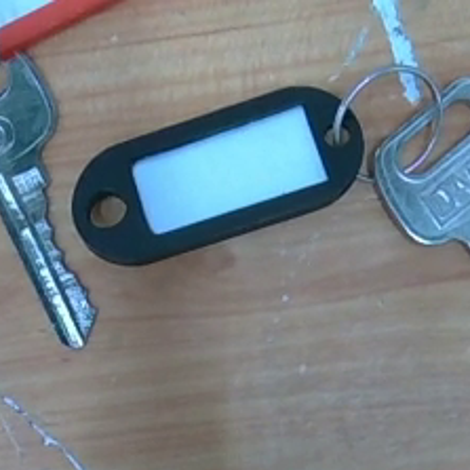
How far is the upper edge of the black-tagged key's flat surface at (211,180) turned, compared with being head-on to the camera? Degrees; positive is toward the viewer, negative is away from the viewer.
-24
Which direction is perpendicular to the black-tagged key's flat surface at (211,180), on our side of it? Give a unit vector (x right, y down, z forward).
(0.01, -0.35, -0.93)
